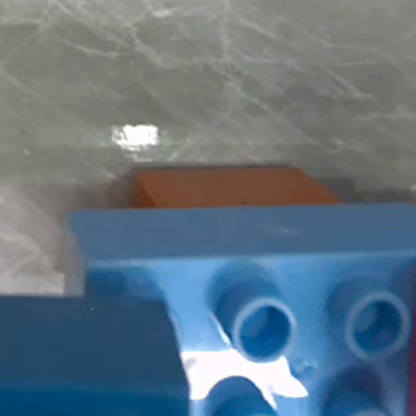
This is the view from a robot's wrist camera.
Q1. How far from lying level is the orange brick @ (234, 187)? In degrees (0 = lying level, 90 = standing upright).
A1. 5 degrees

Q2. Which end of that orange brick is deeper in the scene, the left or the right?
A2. the right end

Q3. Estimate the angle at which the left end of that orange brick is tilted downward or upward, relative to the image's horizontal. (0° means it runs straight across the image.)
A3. 0 degrees

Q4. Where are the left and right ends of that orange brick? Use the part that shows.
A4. (134, 187) and (339, 187)

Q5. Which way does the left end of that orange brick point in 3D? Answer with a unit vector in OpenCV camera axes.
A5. (-0.98, 0.02, -0.21)

